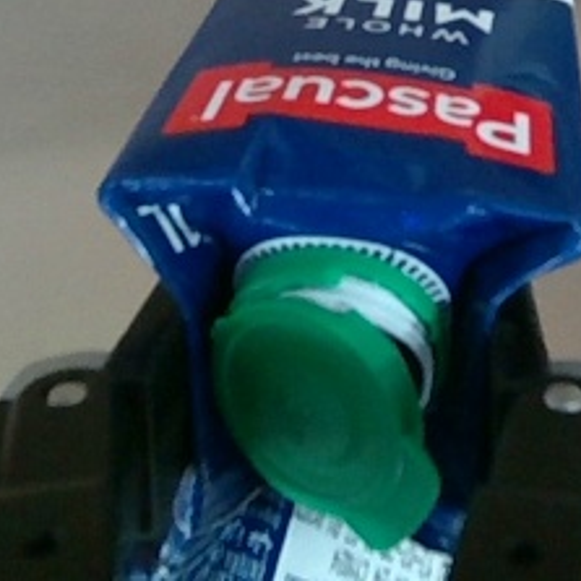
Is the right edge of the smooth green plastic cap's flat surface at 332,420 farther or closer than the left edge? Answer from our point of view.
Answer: closer
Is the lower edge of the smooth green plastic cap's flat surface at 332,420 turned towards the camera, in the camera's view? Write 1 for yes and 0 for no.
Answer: 0
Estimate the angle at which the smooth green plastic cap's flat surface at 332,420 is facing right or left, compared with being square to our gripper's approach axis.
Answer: left by 18 degrees
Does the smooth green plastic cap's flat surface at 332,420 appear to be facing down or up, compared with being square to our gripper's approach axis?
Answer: down
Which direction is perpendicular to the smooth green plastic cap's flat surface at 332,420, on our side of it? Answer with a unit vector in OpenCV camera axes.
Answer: (-0.40, 0.51, -0.76)
